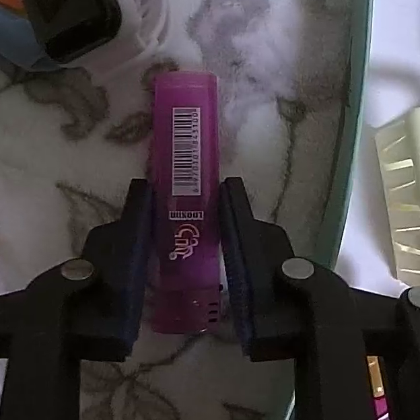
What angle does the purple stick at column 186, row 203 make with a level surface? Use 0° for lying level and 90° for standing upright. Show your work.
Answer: Ends: upper column 184, row 71; lower column 188, row 333
Axis, lower to upper (right, down, forward): (-0.02, -1.00, -0.01)
Up: (-0.02, -0.01, -1.00)
Result: 1°.
